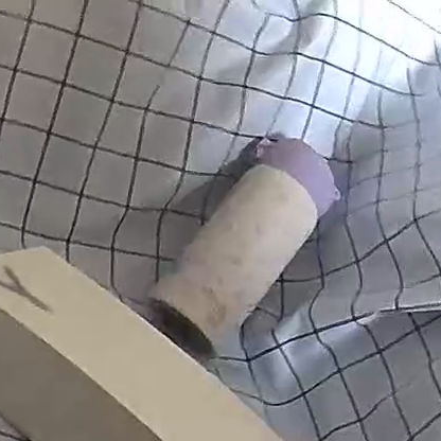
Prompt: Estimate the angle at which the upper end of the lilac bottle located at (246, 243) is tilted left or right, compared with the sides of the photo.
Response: 38° right

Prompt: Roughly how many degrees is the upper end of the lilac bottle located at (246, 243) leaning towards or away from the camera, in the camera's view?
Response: 27° away

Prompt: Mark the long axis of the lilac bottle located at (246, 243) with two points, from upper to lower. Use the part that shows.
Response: (316, 153) and (174, 335)

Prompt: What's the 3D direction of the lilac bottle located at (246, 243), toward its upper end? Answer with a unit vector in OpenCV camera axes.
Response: x=0.56, y=-0.69, z=0.45

